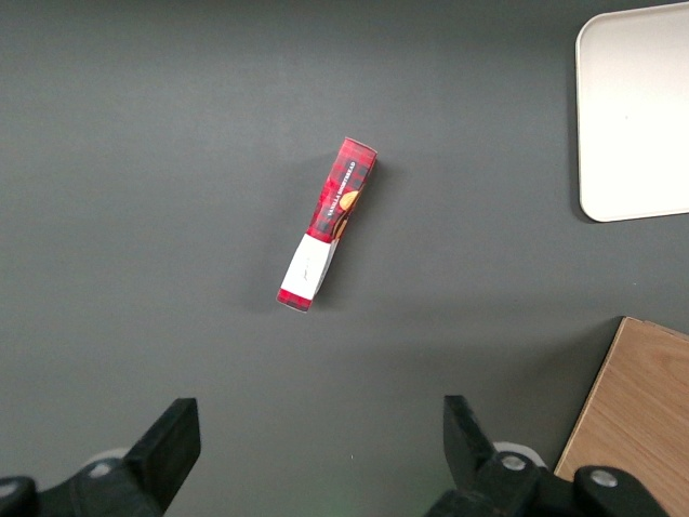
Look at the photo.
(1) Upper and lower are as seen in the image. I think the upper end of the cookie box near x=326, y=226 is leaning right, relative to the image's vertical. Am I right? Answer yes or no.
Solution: yes
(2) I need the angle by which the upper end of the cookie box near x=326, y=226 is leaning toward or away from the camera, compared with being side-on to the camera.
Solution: toward the camera by 8°
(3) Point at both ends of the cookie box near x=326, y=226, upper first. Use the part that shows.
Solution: x=363, y=144 and x=290, y=307
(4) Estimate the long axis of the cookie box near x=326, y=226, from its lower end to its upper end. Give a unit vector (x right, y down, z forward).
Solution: x=0.41, y=-0.89, z=-0.19
